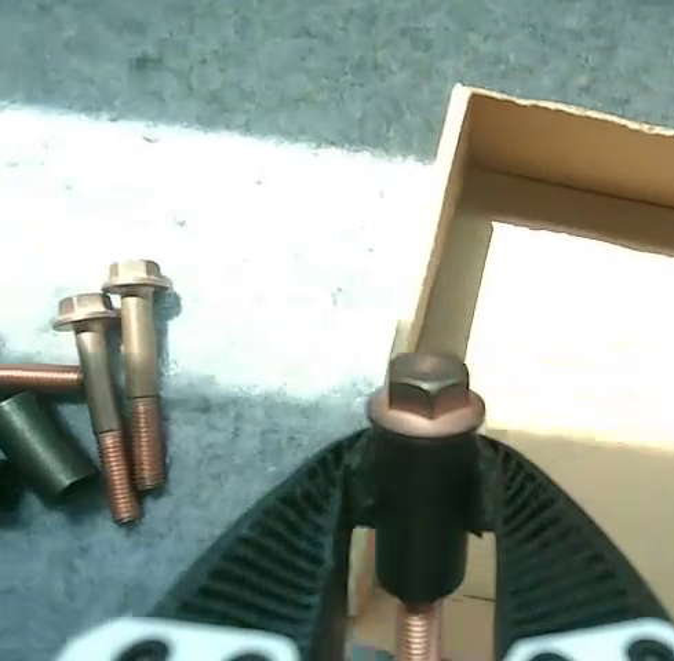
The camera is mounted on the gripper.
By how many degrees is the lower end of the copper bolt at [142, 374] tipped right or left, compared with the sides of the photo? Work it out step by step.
Ends: lower [151, 489]; upper [133, 260]
Result: Right by 5 deg
